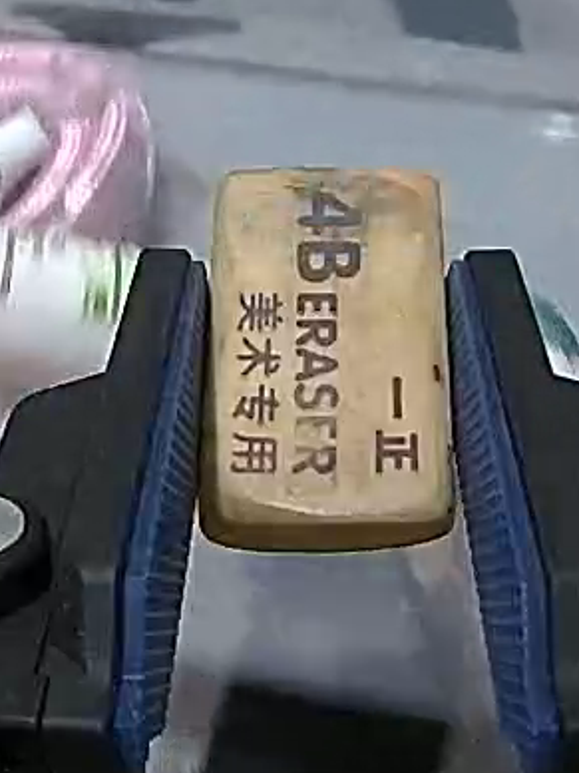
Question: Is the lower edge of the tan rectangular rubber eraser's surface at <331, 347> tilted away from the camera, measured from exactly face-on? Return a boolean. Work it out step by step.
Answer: Normal (right, down, forward): (0.05, -0.47, -0.88)
Result: false

